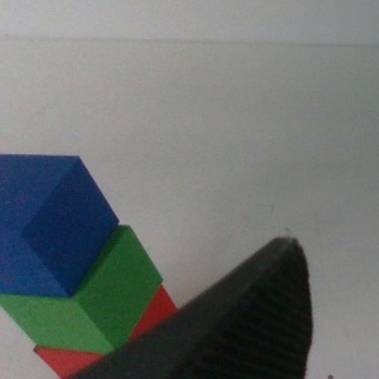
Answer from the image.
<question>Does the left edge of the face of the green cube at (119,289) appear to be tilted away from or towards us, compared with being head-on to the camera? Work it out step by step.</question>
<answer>Normal (right, down, forward): (0.78, 0.12, -0.61)
Result: towards us</answer>
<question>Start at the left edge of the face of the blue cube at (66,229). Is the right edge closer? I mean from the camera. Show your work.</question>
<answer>Normal (right, down, forward): (0.82, 0.08, -0.56)
Result: no</answer>
